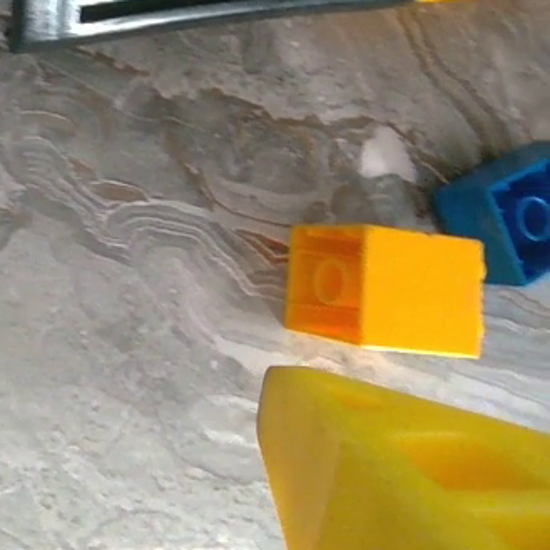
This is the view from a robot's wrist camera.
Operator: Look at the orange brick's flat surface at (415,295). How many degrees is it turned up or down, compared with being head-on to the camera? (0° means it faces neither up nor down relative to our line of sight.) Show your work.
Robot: Normal (right, down, forward): (0.57, 0.04, -0.82)
Result: 4° down
